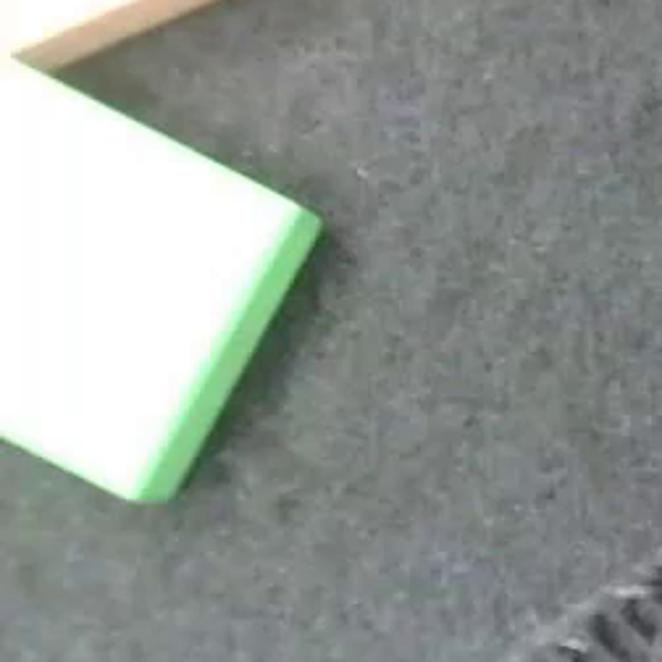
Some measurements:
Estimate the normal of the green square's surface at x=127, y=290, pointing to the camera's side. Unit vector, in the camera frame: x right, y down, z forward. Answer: (-0.31, -0.11, -0.94)
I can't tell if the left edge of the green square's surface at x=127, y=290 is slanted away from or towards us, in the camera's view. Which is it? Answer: away
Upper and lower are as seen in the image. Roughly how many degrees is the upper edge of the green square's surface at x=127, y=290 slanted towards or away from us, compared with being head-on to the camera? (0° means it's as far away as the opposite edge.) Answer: 9 degrees away
